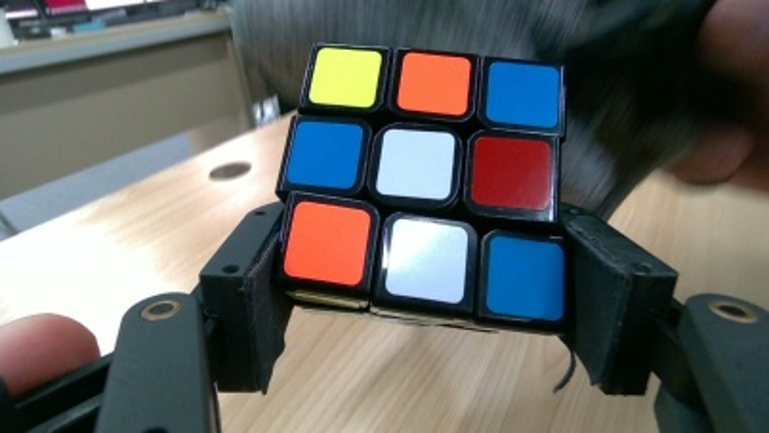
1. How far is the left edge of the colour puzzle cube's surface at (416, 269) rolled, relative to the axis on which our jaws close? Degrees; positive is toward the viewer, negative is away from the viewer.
-1
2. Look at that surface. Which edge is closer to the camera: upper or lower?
The lower edge
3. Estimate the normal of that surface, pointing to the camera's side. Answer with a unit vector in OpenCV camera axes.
(0.02, -0.27, -0.96)
